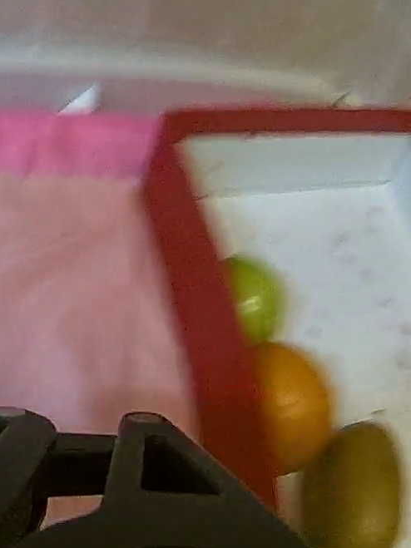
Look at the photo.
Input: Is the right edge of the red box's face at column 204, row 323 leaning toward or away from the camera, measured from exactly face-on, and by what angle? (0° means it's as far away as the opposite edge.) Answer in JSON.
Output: {"direction": "toward", "degrees": 62}
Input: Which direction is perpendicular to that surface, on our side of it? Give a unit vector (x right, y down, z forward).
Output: (-0.88, 0.05, -0.47)
